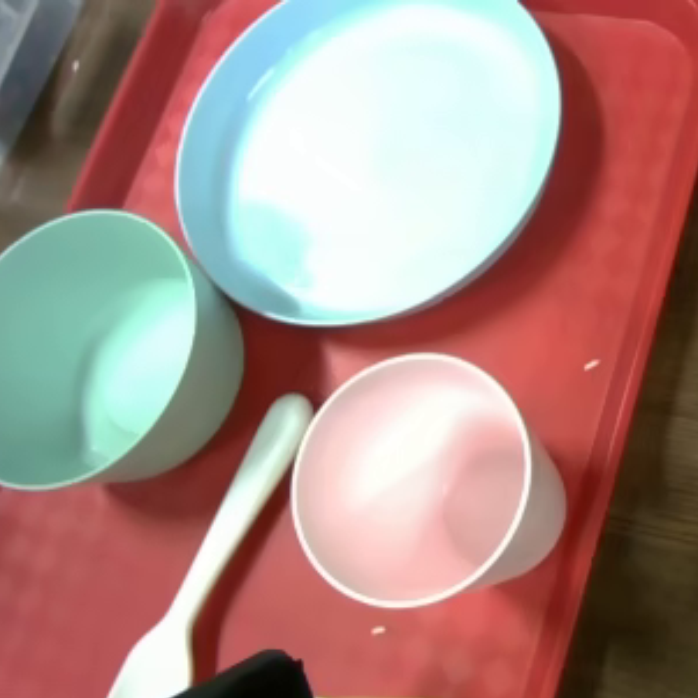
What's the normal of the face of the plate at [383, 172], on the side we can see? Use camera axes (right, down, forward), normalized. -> (-0.50, -0.30, -0.81)
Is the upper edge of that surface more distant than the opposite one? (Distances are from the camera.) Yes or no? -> Yes
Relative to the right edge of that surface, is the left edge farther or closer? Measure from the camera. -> Farther
